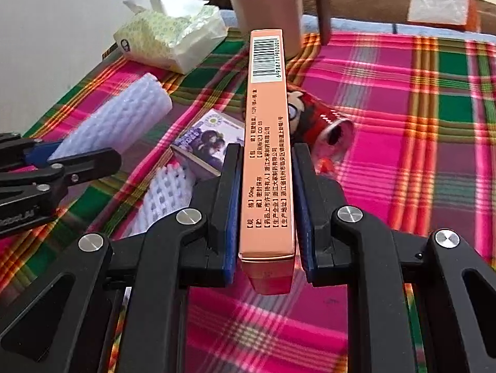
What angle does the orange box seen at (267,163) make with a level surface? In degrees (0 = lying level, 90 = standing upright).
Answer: 6 degrees
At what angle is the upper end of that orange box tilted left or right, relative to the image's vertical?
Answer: 1 degree right
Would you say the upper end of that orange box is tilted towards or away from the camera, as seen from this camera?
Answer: away
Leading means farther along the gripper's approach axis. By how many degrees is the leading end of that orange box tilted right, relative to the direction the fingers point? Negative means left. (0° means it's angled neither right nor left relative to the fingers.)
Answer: 1
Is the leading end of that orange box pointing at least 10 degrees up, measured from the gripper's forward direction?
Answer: yes
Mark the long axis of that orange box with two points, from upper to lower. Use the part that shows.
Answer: (268,30) and (265,295)
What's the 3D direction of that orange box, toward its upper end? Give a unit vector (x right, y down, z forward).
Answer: x=0.05, y=-0.88, z=0.48
